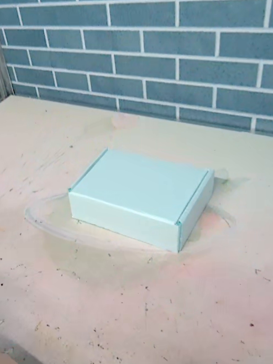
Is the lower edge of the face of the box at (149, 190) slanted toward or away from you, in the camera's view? toward
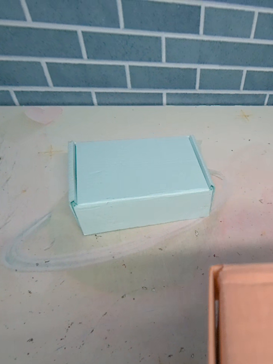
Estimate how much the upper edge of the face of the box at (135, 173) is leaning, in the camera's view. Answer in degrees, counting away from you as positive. 51
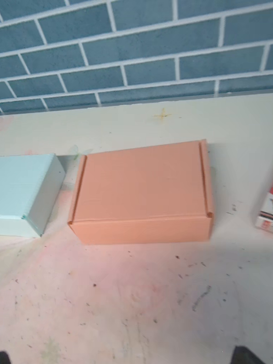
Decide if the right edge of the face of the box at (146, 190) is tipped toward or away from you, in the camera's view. toward
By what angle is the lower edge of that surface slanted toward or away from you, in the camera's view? toward by 40°
